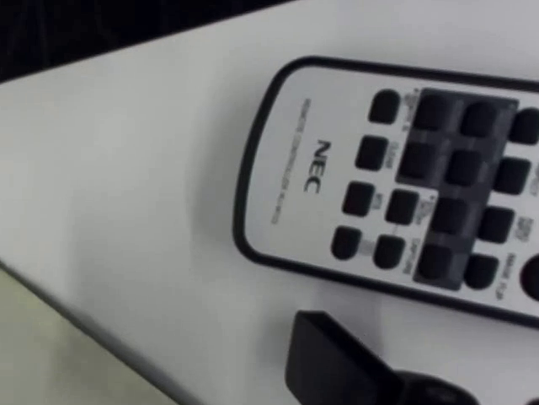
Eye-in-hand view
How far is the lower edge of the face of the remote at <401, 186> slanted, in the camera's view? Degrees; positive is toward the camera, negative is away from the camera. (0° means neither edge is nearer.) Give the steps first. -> Normal (right, down, forward): x=0.01, y=-0.01, z=-1.00
Result: 2
